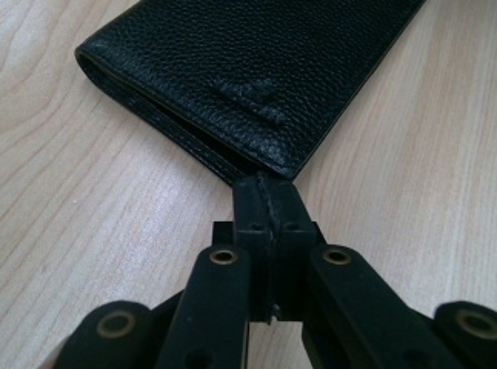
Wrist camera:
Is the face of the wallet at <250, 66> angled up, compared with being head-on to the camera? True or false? True
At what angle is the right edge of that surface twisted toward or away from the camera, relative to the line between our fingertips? Away by 9 deg
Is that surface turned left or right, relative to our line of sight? Right
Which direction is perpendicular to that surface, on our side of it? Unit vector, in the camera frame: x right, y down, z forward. (0.22, -0.39, -0.90)
